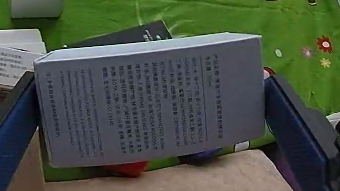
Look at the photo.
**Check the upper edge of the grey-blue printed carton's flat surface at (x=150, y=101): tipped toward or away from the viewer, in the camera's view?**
Toward the viewer

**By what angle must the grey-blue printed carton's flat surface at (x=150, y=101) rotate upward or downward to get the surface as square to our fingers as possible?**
Turn it downward by 21°

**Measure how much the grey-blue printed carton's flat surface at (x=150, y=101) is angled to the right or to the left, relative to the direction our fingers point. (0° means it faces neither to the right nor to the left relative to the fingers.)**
To the right by 4°

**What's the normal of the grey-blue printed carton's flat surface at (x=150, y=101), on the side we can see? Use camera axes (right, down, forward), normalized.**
[0.14, 0.24, -0.96]

